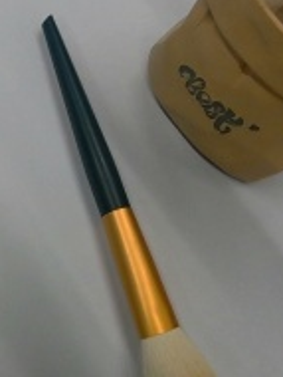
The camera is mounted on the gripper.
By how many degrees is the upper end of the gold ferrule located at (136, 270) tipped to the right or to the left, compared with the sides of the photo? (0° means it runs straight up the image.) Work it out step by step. Ends: upper (115, 211); lower (159, 334)
Result: 20° to the left
